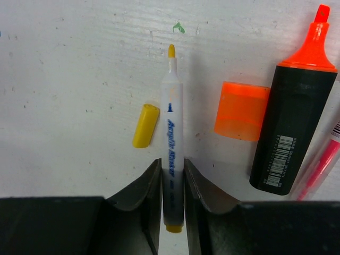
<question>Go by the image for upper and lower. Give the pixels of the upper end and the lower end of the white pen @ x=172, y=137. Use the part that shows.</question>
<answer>x=170, y=44 and x=174, y=232</answer>
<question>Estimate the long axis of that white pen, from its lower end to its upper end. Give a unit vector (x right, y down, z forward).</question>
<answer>(-0.02, -0.99, -0.16)</answer>
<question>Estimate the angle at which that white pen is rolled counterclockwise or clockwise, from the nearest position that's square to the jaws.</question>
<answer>Counterclockwise by 1°</answer>
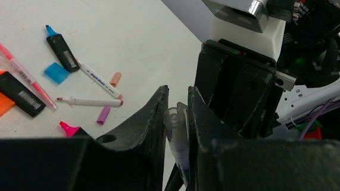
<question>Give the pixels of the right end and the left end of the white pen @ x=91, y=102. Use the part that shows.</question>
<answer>x=122, y=104 and x=56, y=100</answer>
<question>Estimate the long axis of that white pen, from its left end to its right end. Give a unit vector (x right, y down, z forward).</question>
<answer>(0.77, 0.08, 0.64)</answer>
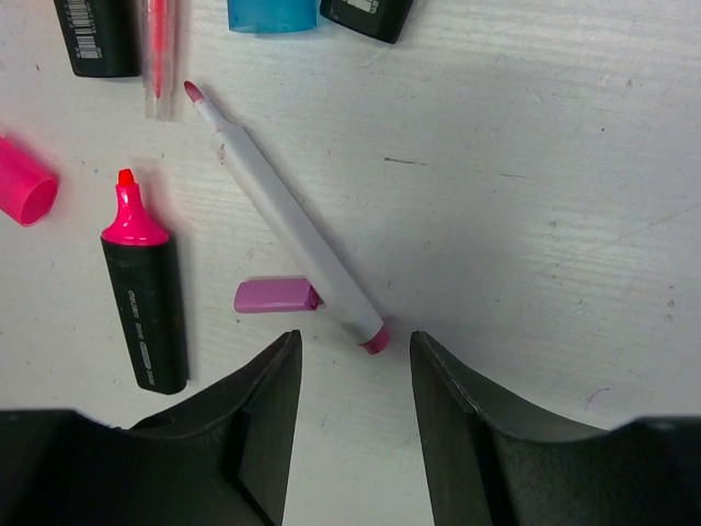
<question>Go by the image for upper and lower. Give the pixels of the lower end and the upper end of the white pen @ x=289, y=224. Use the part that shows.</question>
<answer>x=379, y=352 and x=189, y=80</answer>
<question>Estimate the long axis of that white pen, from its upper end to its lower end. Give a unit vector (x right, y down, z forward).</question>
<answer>(0.57, 0.82, 0.07)</answer>
